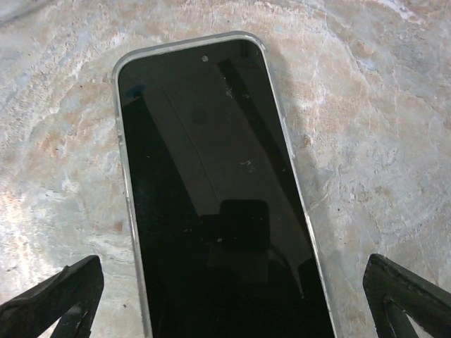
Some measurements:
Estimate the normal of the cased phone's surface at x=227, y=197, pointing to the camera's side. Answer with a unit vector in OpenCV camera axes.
[-0.02, -0.21, -0.98]

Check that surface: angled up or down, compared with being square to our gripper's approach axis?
up

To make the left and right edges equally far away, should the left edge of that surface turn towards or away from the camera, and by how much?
turn it towards the camera by 1°

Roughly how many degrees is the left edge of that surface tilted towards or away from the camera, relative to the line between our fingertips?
0°

